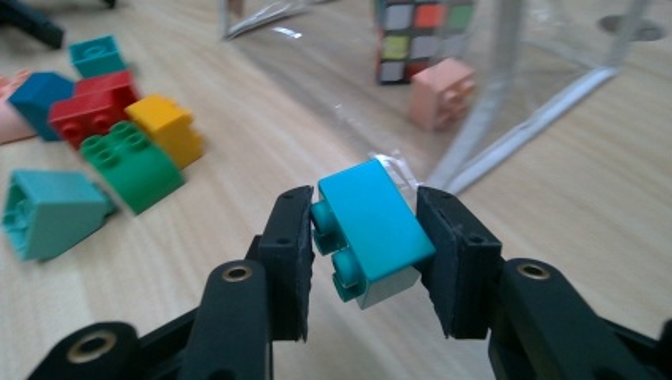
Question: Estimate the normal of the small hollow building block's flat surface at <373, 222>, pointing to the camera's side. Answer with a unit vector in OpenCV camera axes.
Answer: x=-0.01, y=-0.53, z=-0.85

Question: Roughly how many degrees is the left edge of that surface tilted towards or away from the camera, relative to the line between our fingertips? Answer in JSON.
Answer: {"direction": "away", "degrees": 1}

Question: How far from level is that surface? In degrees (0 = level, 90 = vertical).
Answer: 8 degrees

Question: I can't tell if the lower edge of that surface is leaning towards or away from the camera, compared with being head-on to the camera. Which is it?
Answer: towards

